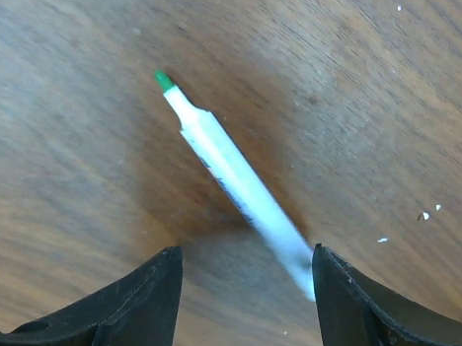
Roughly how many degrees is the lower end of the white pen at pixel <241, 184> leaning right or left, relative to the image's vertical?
right by 37 degrees
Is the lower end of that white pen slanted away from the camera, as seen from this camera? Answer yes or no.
yes
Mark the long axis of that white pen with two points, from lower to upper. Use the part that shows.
<324, 292> and <156, 71>
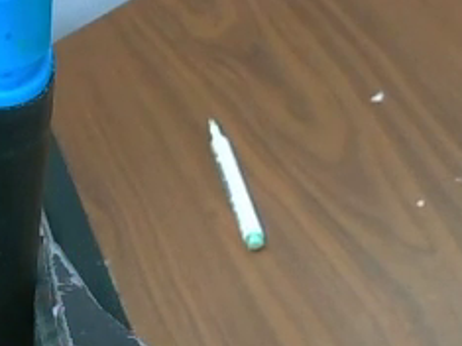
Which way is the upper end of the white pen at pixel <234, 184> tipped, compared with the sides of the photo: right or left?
left
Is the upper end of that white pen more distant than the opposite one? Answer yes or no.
yes
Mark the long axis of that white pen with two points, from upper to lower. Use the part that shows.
<211, 119> and <257, 249>
